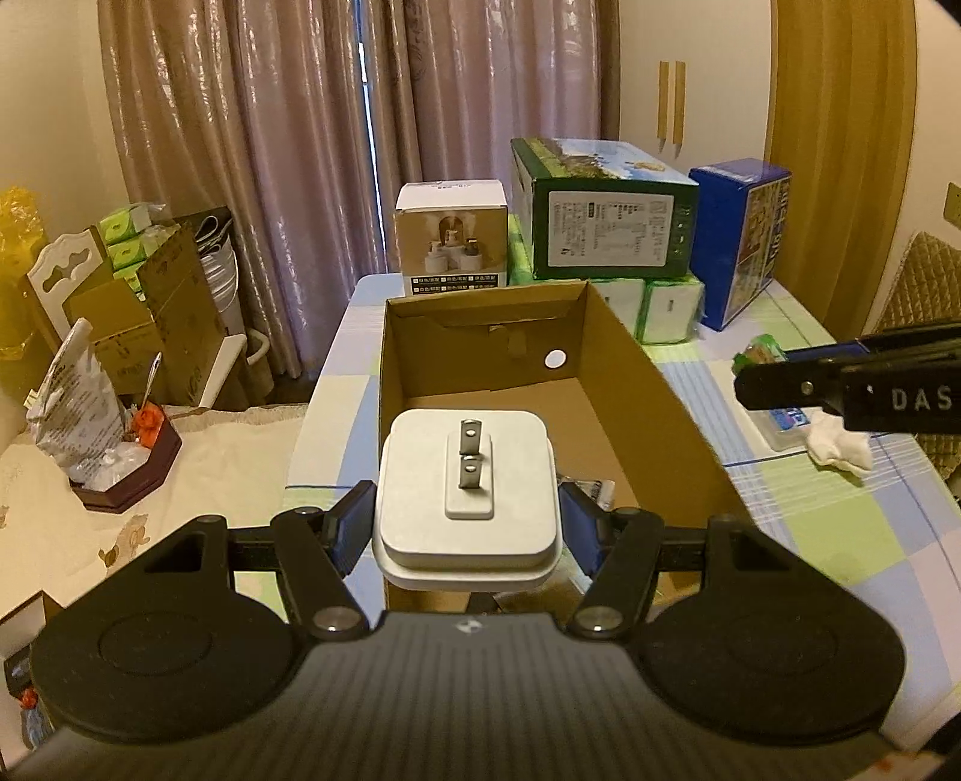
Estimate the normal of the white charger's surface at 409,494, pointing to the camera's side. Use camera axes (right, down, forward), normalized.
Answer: (0.03, -0.70, -0.72)
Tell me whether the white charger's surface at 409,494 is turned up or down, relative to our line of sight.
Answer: up
